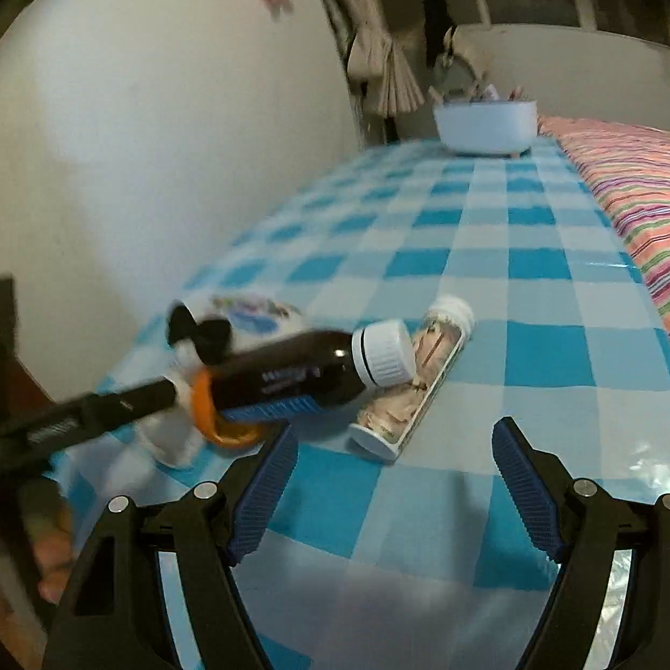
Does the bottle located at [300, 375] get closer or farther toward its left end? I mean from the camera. Farther.
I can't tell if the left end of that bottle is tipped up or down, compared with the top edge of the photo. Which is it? Down.
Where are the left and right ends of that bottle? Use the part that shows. [188, 404] and [412, 345]
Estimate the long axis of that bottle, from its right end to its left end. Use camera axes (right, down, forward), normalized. x=-0.91, y=0.27, z=0.31
